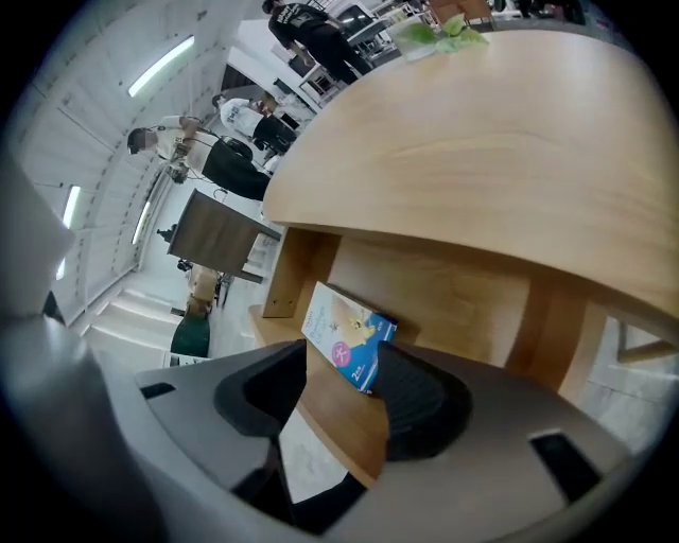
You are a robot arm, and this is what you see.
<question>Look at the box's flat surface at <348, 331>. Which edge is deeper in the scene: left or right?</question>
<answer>left</answer>
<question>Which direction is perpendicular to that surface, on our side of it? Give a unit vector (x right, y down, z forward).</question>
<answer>[-0.66, -0.25, -0.71]</answer>
